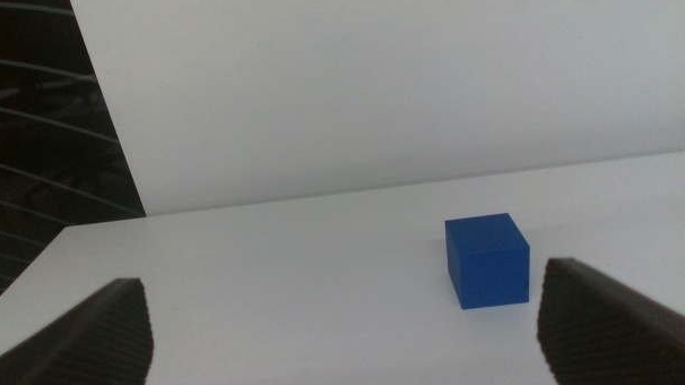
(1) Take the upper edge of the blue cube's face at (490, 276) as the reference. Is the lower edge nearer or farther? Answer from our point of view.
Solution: farther
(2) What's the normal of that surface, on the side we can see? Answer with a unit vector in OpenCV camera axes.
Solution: [0.00, 0.45, -0.89]
